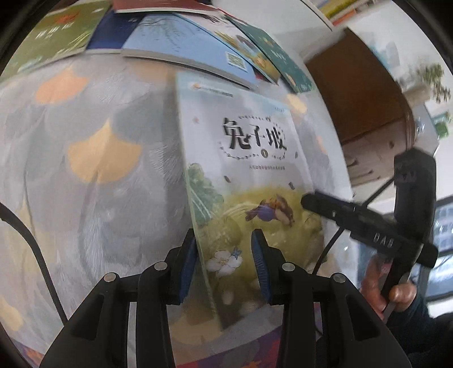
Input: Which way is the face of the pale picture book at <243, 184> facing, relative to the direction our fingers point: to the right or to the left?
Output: right
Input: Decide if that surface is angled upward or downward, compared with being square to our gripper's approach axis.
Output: up
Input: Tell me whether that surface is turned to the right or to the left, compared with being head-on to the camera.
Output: right
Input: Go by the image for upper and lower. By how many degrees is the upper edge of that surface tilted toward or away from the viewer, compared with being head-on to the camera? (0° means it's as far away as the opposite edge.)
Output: 19 deg away
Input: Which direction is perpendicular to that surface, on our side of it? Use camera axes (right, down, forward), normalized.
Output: [0.51, -0.27, -0.82]
